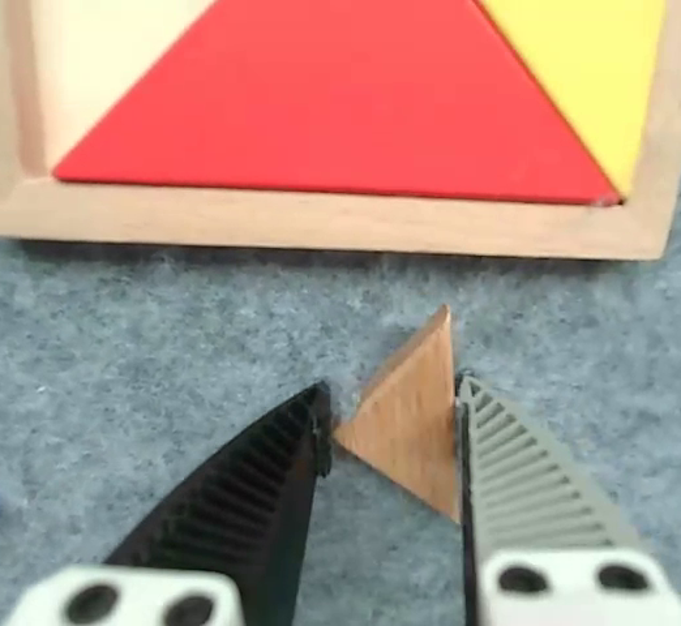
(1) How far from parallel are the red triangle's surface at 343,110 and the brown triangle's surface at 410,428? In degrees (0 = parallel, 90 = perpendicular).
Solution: 7 degrees
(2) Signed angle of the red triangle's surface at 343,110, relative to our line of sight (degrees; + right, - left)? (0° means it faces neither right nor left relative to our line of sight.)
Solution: 1
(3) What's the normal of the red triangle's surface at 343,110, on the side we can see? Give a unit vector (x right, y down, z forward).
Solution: x=0.02, y=0.28, z=-0.96
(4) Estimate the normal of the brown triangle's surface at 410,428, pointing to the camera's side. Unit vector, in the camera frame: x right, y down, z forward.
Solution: x=-0.06, y=0.38, z=-0.92
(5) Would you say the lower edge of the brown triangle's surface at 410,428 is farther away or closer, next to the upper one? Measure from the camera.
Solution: farther away
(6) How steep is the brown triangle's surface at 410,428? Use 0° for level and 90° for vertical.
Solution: 8 degrees
